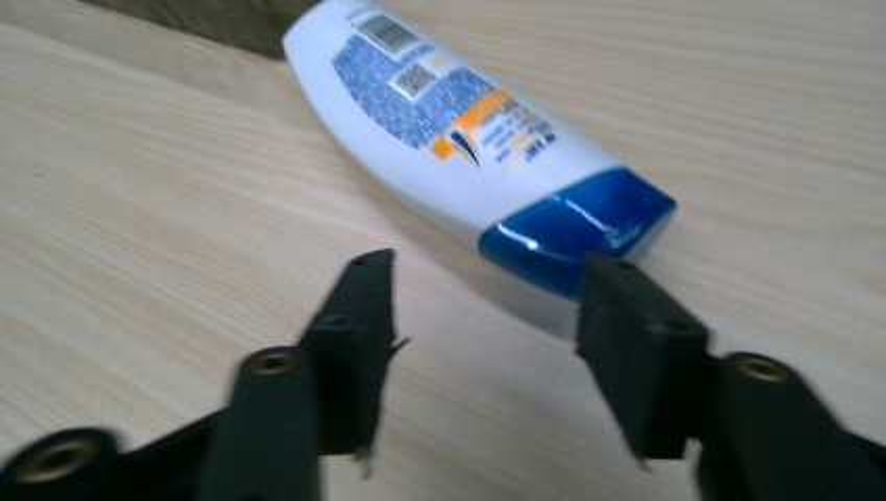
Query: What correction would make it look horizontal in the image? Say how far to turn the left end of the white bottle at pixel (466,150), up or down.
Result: turn it down by 37°
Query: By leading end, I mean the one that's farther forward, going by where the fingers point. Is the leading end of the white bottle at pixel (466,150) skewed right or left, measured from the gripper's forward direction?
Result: left
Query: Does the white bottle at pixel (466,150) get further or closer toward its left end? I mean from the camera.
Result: further
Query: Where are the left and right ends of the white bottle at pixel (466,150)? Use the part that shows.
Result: (292,21) and (626,270)
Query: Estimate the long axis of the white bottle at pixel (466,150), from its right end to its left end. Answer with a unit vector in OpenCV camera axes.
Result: x=-0.68, y=-0.61, z=0.41
